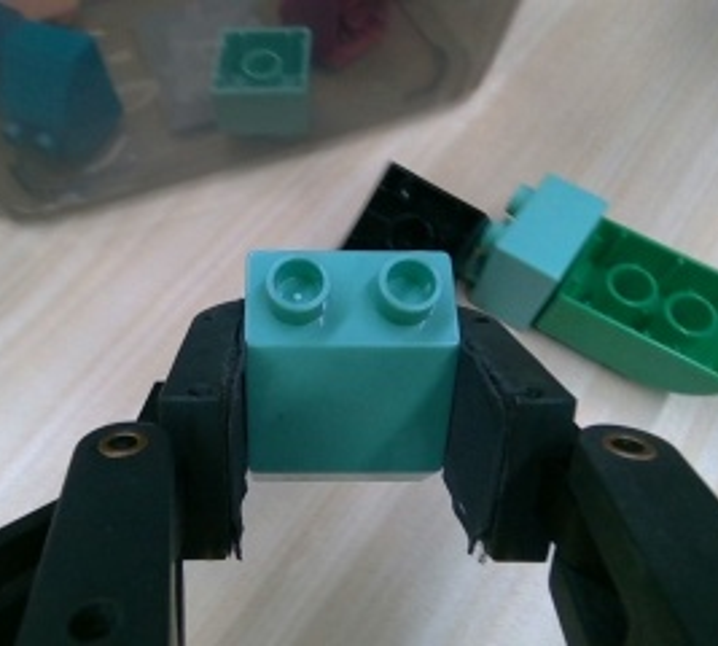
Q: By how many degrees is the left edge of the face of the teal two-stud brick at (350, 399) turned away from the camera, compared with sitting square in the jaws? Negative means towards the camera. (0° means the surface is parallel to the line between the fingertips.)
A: 0
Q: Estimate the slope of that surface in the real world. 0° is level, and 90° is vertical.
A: 47 degrees.
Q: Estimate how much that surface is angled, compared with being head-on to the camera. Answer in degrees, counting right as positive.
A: 6
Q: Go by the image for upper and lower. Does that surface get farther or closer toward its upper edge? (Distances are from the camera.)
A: Closer.
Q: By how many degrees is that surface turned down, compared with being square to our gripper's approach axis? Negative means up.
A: 3
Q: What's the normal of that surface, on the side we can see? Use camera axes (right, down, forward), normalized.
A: (0.11, 0.34, -0.93)
